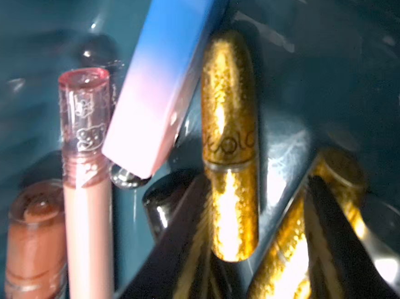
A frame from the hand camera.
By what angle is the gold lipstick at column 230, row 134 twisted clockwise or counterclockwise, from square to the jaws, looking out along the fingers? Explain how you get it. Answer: Ends: upper column 223, row 31; lower column 239, row 261
Axis, lower to upper (right, down, forward): [-0.11, -0.89, -0.44]
Fingers: [0.16, -0.74, 0.66]
Result: CCW by 4°
